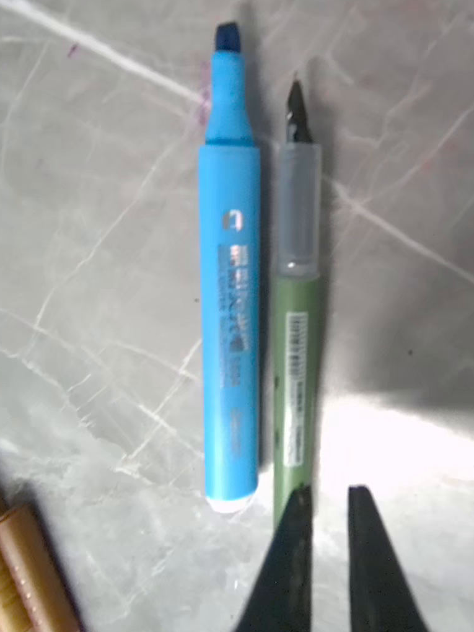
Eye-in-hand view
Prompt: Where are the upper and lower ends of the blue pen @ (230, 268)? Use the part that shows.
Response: (227, 22) and (234, 511)

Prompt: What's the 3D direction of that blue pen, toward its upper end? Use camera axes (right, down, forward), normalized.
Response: [-0.02, -0.96, -0.30]

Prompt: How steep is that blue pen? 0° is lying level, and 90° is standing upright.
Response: 3 deg

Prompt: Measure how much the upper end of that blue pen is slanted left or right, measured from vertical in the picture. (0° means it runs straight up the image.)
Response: left by 1 deg

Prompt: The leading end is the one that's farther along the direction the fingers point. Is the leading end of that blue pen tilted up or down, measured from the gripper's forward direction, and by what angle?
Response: up by 75 deg

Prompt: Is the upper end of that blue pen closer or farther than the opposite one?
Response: closer

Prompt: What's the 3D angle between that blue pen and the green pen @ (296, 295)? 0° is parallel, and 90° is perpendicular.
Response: 1 deg

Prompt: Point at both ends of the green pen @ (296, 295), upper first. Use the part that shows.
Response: (301, 78) and (292, 524)

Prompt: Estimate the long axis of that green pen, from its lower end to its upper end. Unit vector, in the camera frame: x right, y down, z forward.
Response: [-0.02, -0.95, -0.31]

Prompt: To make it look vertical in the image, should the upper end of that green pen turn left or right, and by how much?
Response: turn it left by 1 deg

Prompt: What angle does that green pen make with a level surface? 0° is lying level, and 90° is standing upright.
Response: 2 deg

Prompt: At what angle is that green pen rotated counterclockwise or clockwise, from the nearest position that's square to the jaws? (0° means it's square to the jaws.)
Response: clockwise by 2 deg

